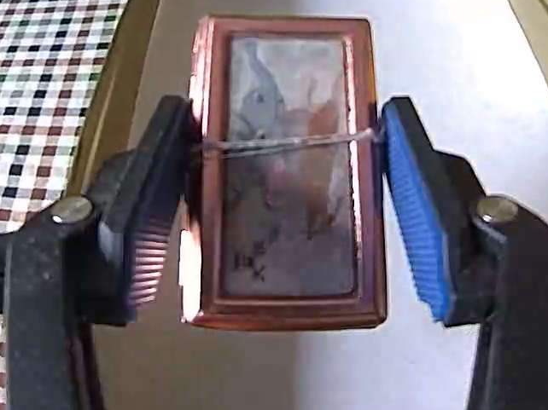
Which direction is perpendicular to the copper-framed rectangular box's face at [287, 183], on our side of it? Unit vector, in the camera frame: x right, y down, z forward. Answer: x=0.06, y=-0.11, z=-0.99
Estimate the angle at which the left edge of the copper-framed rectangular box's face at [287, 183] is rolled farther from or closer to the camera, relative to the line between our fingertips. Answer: closer by 4°
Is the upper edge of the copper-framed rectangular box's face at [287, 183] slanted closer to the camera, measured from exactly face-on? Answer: no
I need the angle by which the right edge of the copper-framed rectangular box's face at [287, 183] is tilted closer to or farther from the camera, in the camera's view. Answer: farther by 5°
